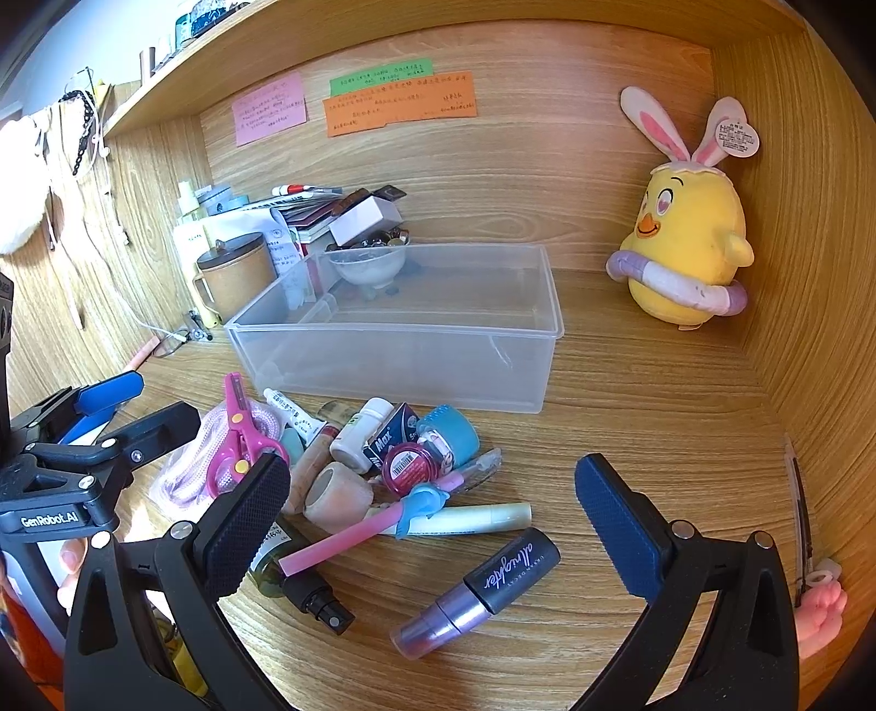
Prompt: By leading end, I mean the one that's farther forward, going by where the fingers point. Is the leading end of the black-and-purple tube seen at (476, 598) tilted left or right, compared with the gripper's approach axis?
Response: Right

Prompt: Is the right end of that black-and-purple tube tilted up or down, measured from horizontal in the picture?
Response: Up

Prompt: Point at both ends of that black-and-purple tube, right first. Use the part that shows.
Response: (549, 538) and (397, 649)

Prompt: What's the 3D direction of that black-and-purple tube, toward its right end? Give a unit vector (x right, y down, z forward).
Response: [0.79, -0.51, 0.33]

